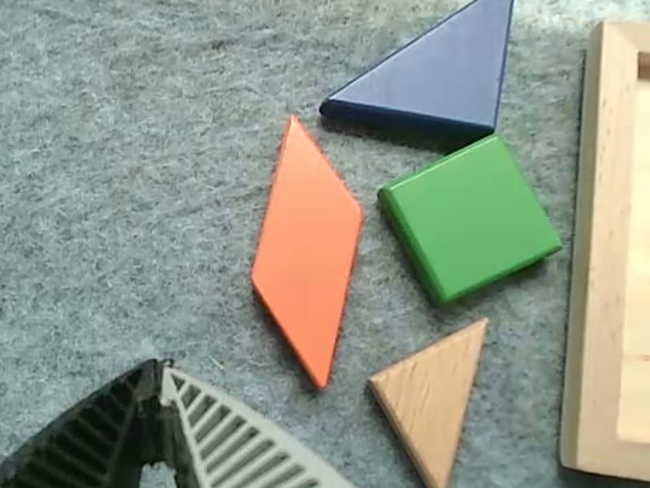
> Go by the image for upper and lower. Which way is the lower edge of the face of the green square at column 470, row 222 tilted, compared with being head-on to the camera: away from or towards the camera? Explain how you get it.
Normal (right, down, forward): [0.12, -0.21, -0.97]
Result: Towards
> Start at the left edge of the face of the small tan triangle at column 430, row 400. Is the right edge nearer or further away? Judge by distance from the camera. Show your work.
Normal (right, down, forward): [0.13, -0.22, -0.97]
Result: Further away
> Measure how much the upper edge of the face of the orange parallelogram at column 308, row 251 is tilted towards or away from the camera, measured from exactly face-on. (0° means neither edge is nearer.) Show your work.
Normal (right, down, forward): [0.11, -0.21, -0.97]
Result: Away by 12°
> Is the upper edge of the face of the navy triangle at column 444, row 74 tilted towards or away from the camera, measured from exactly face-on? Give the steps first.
Normal (right, down, forward): [0.12, -0.21, -0.97]
Result: Away
